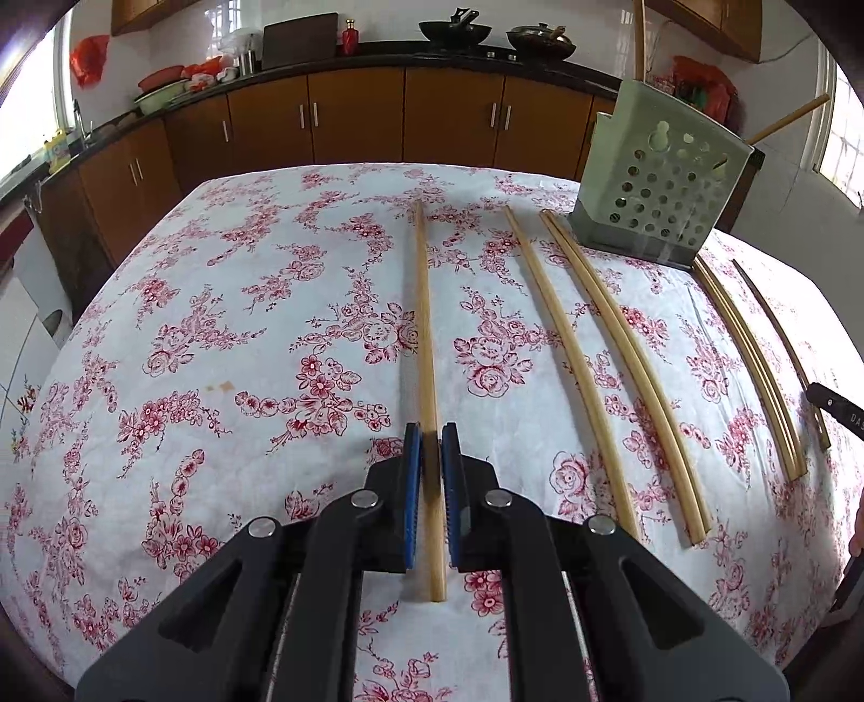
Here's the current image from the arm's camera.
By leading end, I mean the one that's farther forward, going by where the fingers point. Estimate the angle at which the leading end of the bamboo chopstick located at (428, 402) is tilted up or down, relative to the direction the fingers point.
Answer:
35° up
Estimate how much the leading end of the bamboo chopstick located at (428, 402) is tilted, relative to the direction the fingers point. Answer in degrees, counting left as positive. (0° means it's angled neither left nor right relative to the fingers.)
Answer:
3
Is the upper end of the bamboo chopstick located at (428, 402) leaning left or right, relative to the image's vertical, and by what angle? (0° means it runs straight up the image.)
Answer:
3° left
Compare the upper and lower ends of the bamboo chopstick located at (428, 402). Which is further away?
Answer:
upper
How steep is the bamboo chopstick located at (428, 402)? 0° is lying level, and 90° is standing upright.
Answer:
1°
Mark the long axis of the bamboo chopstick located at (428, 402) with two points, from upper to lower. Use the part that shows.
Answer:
(419, 200) and (438, 601)
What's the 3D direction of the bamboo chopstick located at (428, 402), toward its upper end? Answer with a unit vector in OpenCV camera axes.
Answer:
[-0.05, -0.77, 0.64]
